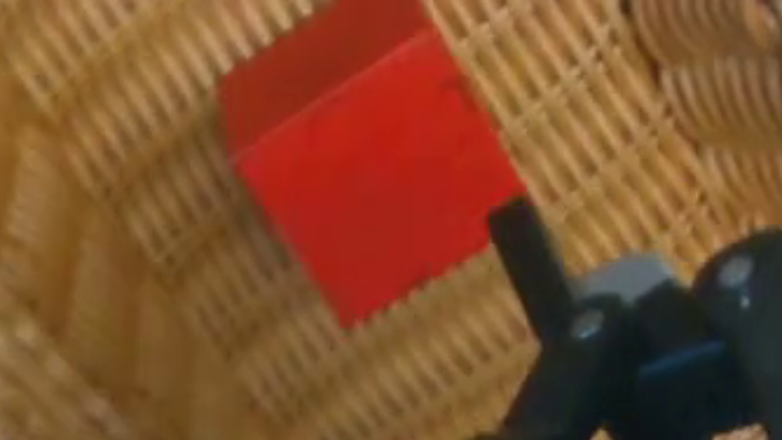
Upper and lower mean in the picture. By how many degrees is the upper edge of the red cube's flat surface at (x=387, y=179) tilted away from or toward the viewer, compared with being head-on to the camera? Toward by 22°.
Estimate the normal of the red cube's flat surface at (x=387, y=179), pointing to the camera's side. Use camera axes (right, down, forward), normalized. (0.08, 0.41, -0.91)
